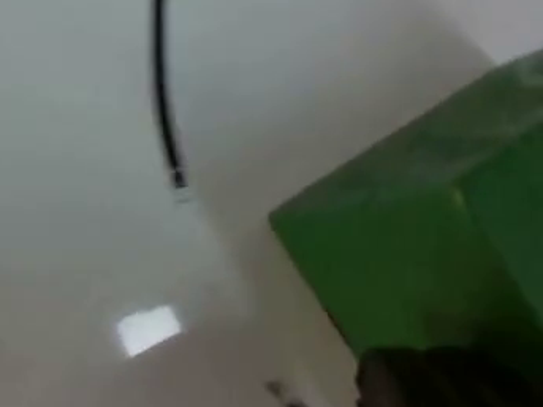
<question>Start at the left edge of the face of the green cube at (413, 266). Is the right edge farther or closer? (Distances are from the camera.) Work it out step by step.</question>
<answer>Normal (right, down, forward): [-0.84, 0.38, -0.38]
Result: Closer</answer>
